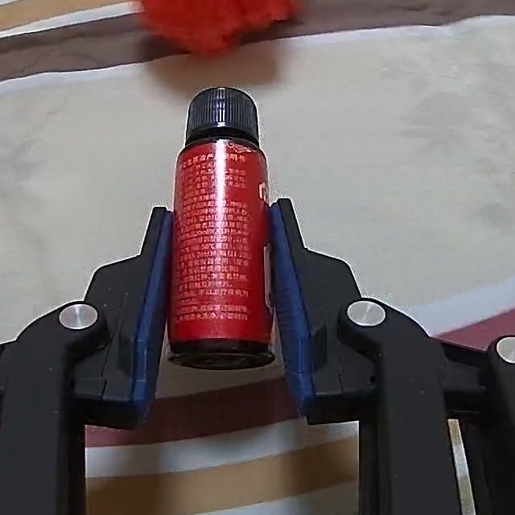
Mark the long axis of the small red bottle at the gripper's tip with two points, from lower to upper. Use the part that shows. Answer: (221, 369) and (222, 88)
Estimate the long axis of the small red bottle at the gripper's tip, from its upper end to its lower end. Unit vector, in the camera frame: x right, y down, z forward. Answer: [0.03, 0.93, -0.37]
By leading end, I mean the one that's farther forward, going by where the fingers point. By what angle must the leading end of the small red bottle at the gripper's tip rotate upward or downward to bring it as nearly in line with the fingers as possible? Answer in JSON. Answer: {"turn": "down", "degrees": 35}
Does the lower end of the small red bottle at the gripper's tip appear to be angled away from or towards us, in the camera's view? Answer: towards
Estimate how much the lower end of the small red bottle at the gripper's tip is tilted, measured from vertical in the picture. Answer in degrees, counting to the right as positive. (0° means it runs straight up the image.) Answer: 0
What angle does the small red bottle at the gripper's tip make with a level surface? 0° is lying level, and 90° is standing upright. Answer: 2°
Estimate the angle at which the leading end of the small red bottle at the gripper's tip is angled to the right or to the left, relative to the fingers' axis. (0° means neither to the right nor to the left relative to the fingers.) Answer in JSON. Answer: {"direction": "right", "degrees": 1}
